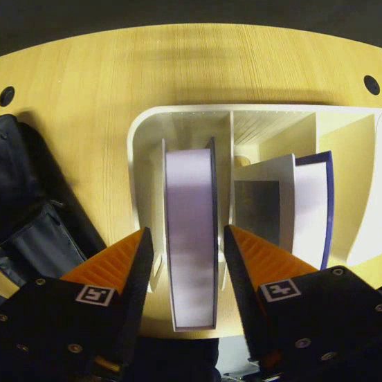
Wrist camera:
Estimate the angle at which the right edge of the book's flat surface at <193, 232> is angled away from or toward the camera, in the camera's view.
0°
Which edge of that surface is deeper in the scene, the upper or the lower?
the lower edge
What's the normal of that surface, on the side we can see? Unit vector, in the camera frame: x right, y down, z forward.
[-0.01, 0.10, -1.00]
